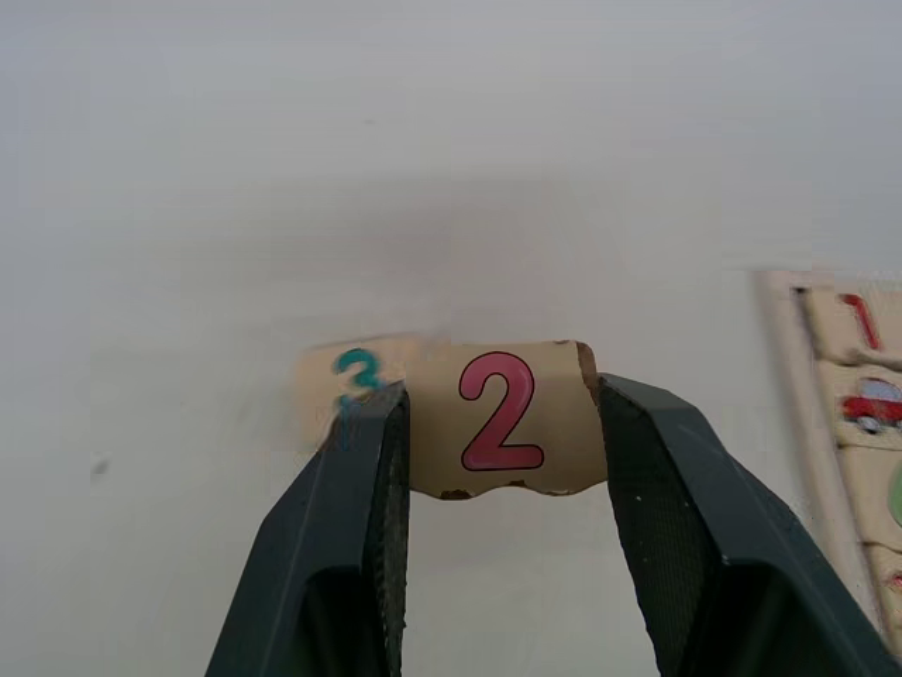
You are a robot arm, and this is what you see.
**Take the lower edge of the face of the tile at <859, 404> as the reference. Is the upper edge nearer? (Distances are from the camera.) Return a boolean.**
false

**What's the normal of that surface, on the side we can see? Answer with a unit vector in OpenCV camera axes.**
(0.05, -0.48, -0.88)

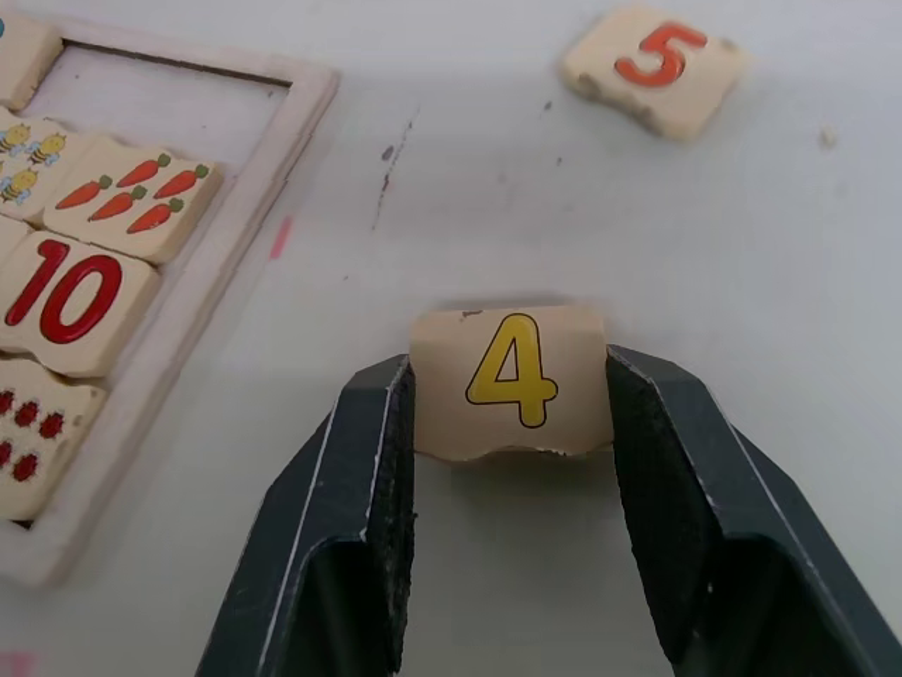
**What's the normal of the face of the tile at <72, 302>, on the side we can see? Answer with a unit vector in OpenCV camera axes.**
(-0.11, -0.37, -0.92)

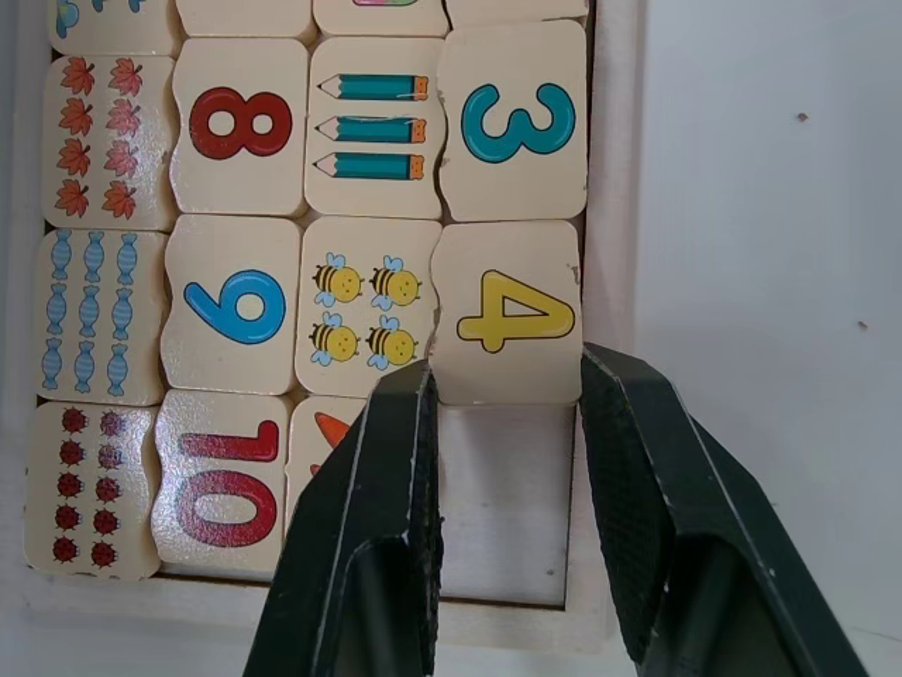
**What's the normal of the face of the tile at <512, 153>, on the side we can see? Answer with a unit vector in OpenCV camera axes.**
(-0.15, 0.07, -0.99)

